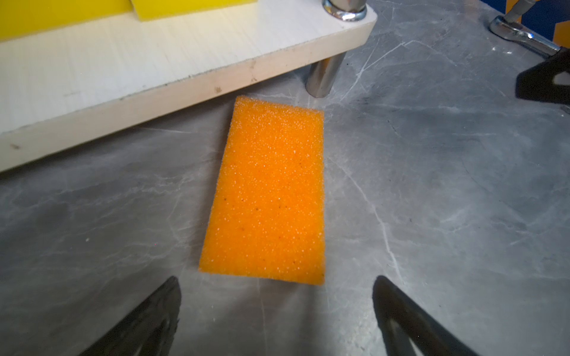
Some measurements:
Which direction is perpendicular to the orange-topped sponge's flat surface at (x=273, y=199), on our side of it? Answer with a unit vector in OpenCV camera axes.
x=0.16, y=-0.41, z=-0.90
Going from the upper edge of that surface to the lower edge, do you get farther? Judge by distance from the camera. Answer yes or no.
No.
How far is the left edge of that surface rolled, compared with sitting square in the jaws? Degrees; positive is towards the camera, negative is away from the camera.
7
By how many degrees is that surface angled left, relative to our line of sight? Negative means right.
-7
